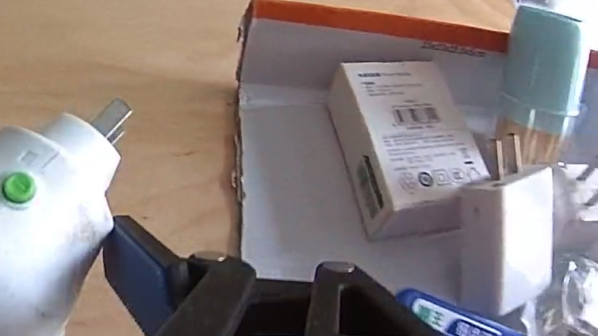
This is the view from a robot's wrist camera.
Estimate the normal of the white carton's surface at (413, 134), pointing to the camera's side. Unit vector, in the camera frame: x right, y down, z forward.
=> [0.26, -0.56, -0.78]
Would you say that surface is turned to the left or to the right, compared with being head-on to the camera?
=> Right
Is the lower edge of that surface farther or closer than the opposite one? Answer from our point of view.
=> Closer
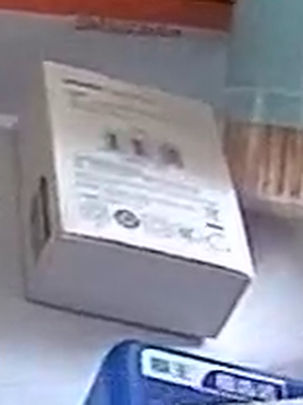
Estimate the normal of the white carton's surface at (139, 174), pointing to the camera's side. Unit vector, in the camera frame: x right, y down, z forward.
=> [0.38, -0.72, -0.58]
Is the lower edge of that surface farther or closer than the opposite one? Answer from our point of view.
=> Closer
